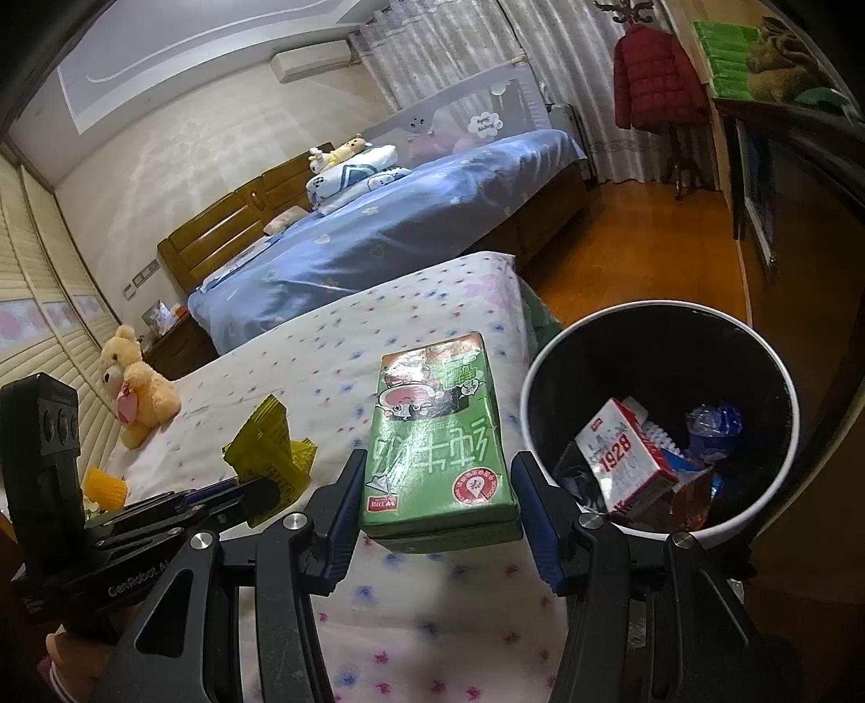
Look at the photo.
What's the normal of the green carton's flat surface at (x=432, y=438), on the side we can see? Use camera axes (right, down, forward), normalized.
(-0.28, -0.74, -0.61)
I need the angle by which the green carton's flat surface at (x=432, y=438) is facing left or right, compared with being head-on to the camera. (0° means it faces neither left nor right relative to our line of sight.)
20 degrees left
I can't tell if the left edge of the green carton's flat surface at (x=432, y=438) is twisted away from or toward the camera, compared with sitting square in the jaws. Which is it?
away
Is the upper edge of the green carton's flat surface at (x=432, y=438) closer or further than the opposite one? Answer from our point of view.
further
